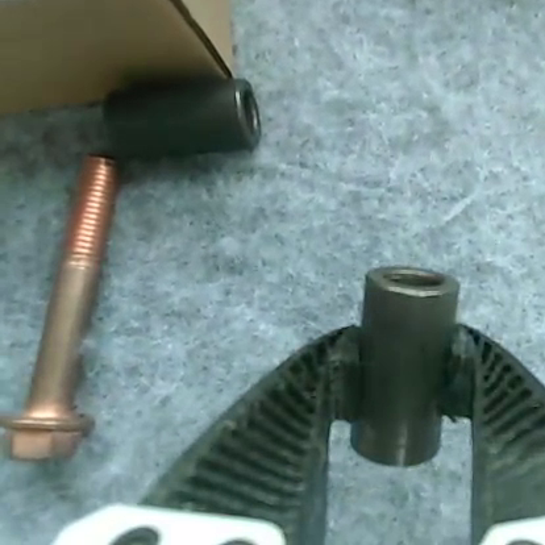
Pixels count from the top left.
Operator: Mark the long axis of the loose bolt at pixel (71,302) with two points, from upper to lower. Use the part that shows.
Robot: (102,156) and (40,460)
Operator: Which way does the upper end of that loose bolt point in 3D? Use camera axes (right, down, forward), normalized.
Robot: (0.10, -0.98, 0.20)
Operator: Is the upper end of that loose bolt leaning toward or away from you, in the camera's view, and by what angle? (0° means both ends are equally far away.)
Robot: away from me by 7°
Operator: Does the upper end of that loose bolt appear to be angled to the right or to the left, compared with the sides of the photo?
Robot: to the right
